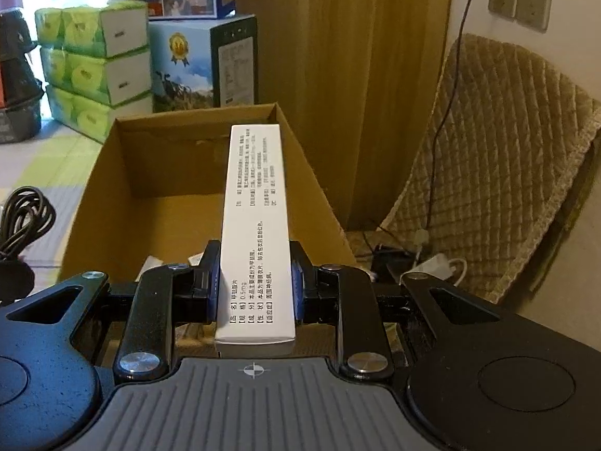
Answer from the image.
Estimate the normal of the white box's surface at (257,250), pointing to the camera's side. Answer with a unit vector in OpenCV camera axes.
x=0.05, y=-0.69, z=-0.72
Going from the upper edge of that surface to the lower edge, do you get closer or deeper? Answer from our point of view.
Closer
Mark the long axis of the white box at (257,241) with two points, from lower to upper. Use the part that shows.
(258,357) and (255,124)
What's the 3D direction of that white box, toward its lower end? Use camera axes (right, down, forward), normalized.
x=0.09, y=0.73, z=-0.68
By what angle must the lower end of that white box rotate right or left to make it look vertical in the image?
Turn it left by 1°
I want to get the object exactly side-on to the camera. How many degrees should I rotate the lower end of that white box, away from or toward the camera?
Turn it away from the camera by 46°
